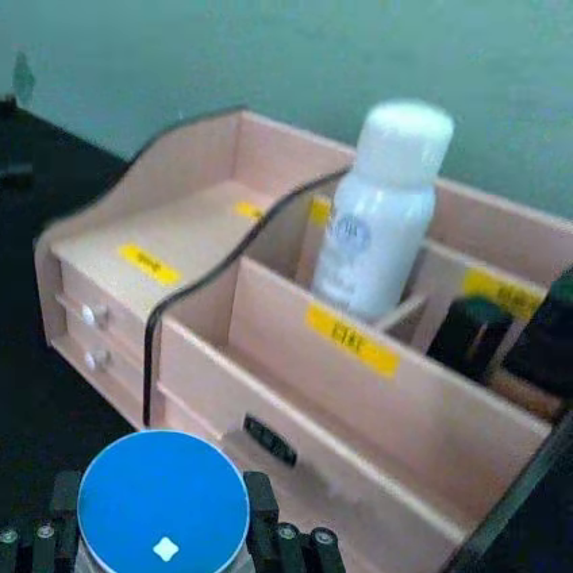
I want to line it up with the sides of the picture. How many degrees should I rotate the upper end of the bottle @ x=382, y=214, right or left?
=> Turn it left by 17 deg
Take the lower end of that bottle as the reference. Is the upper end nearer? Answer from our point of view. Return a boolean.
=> True
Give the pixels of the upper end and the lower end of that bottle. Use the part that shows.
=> x=416, y=101 and x=350, y=316
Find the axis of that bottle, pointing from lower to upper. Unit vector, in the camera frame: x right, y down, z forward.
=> x=0.18, y=-0.87, z=-0.47
